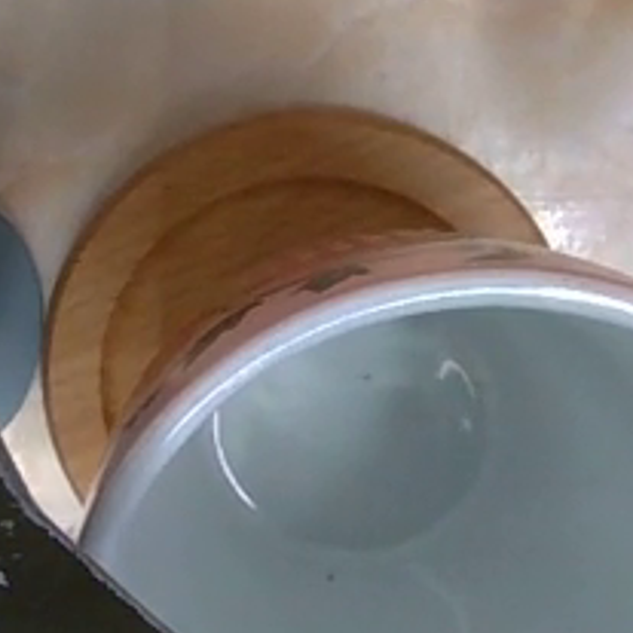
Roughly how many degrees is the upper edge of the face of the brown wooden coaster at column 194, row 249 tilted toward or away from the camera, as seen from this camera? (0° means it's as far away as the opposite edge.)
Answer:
11° toward
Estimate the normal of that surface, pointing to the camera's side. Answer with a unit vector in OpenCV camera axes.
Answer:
[0.15, 0.24, -0.96]
